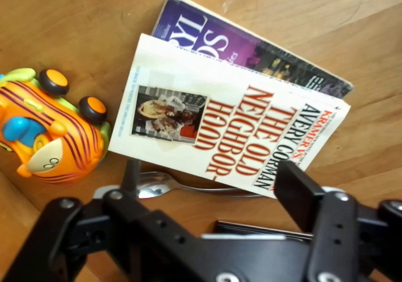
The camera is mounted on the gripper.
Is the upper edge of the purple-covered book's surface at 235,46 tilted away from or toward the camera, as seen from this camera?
toward
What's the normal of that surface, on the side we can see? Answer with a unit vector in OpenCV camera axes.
x=0.04, y=0.61, z=-0.79
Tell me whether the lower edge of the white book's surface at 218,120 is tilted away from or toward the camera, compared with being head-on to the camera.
away
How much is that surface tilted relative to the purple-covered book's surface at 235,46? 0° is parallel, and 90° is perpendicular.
7 deg
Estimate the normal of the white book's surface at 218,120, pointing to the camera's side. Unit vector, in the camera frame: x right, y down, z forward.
x=0.07, y=0.50, z=-0.86
